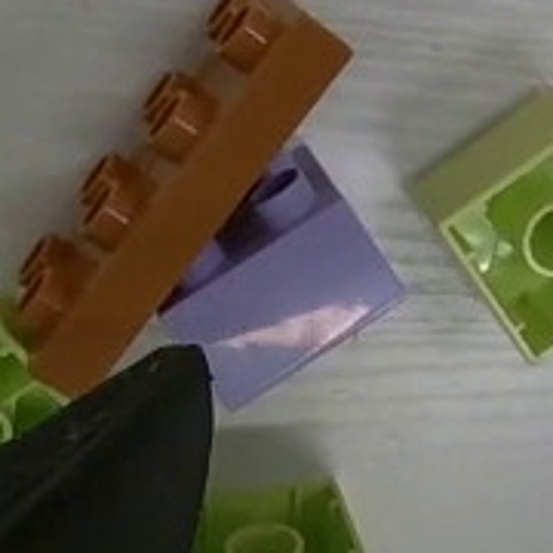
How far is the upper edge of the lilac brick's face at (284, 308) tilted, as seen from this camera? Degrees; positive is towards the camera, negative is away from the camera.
23
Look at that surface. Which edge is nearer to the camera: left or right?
left
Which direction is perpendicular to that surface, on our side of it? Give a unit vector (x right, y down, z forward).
x=0.15, y=0.35, z=-0.92
